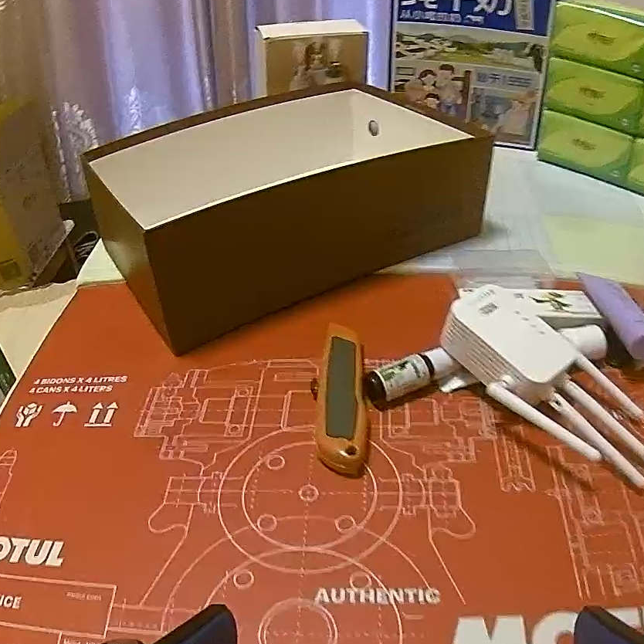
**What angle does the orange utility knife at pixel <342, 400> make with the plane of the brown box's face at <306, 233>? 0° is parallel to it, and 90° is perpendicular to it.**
56 degrees

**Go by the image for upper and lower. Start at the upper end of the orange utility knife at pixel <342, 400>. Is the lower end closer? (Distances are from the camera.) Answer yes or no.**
Yes

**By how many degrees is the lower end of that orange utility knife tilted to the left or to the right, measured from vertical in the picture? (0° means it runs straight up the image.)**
0 degrees

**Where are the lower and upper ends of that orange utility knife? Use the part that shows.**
<343, 476> and <342, 323>

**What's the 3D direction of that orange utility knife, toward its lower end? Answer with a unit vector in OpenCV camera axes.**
(-0.03, 0.59, -0.81)

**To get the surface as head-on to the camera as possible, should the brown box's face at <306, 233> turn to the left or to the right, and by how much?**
Turn it to the left by 34 degrees

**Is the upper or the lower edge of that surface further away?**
The lower edge

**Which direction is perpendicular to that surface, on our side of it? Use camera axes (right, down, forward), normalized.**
(0.53, 0.50, -0.68)

